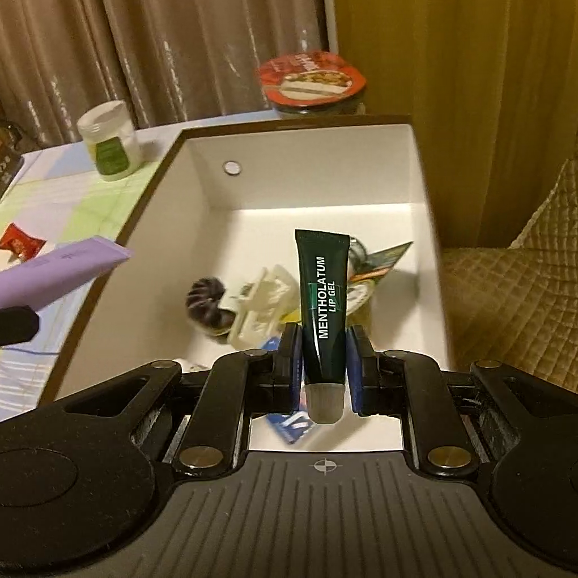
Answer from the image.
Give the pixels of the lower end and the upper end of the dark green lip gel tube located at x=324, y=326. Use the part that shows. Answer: x=327, y=424 and x=320, y=229
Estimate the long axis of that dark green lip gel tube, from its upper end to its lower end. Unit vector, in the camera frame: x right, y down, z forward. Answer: [0.02, 0.99, -0.11]
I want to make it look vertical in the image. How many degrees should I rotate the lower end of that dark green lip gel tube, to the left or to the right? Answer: turn it to the left by 2°
